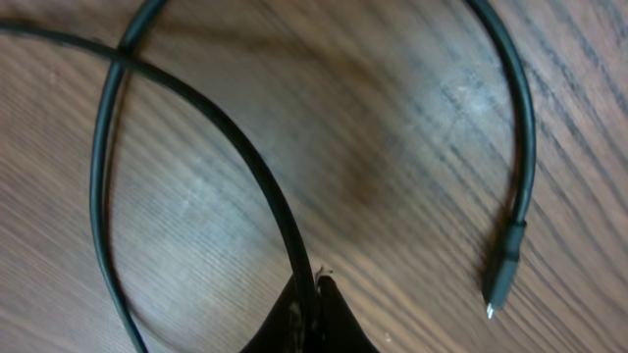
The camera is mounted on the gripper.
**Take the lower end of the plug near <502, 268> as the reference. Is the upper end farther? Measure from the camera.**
No.

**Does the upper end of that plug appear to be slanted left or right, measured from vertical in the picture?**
Right.

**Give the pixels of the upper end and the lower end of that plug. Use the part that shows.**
<515, 219> and <487, 317>

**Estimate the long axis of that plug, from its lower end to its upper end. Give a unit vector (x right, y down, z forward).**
x=-0.01, y=-0.92, z=-0.40

